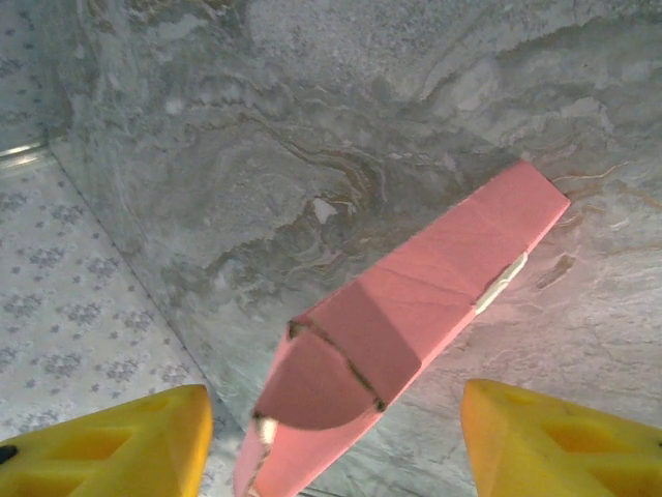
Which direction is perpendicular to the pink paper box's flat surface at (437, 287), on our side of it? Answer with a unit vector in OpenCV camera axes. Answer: (0.23, -0.59, -0.77)
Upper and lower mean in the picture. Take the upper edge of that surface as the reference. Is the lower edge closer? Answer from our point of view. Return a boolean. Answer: True
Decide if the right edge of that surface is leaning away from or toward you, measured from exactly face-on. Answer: Away.
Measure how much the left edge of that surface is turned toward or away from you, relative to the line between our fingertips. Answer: Toward by 15 degrees.
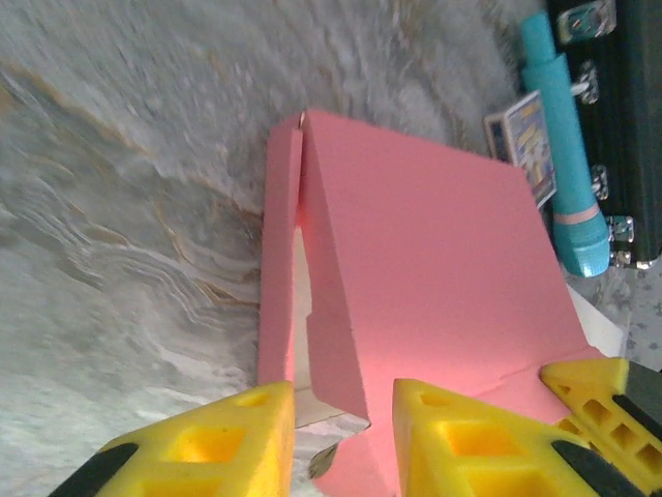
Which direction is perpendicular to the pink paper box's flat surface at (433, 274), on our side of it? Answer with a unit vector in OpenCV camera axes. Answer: (0.56, -0.35, -0.75)
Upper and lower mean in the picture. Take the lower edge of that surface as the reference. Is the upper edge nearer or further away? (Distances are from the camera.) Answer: Further away.
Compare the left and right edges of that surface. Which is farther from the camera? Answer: Right.
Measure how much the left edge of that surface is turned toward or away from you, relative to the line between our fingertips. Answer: Toward by 36 degrees.
